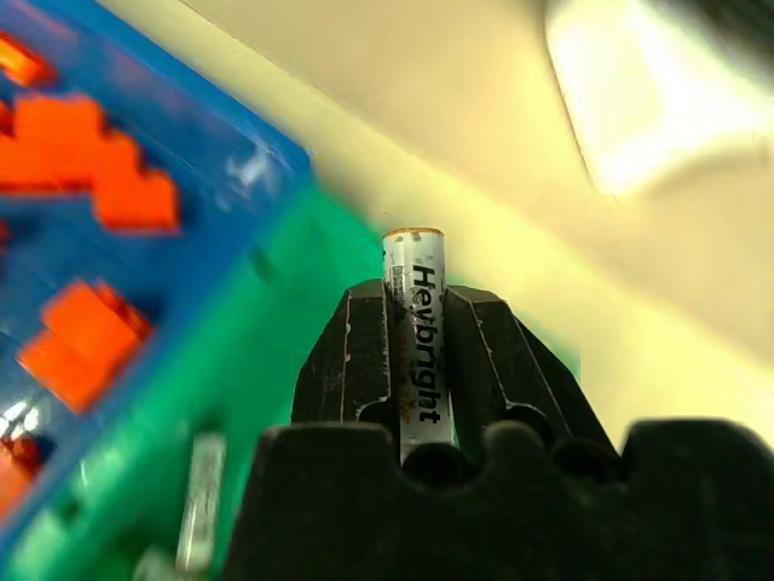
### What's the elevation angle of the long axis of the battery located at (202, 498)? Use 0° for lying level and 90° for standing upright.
9 deg

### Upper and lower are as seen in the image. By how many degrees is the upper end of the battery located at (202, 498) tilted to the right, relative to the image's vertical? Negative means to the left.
8

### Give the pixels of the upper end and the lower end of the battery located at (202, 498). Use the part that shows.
(211, 432) and (192, 572)

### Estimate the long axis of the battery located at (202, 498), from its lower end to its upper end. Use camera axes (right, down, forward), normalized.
[0.08, -0.98, 0.18]

